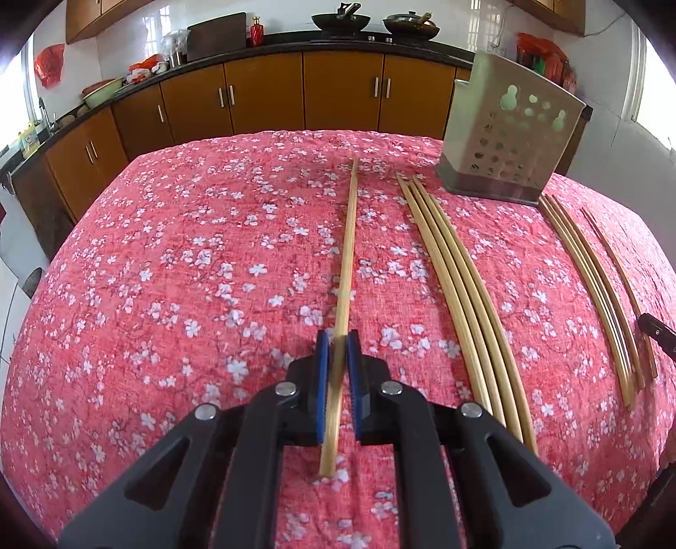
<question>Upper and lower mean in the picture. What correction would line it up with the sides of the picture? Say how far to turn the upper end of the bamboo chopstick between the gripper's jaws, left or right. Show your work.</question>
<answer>Ends: upper <355, 158>; lower <326, 476>
Result: Turn it 5 degrees left.</answer>
